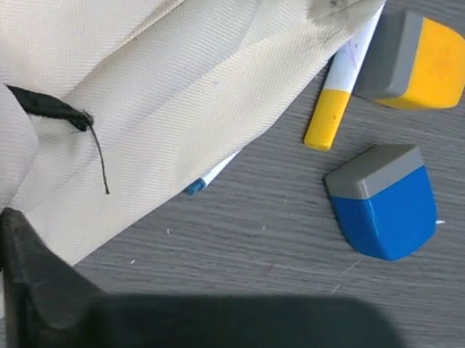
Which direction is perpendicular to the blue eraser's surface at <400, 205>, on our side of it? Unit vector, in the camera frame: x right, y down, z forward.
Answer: (0.61, 0.14, -0.78)
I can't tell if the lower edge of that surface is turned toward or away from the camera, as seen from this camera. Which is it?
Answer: Away from the camera
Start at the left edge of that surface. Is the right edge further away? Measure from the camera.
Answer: Yep
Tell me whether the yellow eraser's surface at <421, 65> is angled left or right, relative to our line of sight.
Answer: Right
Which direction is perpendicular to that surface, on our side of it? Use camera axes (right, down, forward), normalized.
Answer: (0.64, 0.08, -0.76)
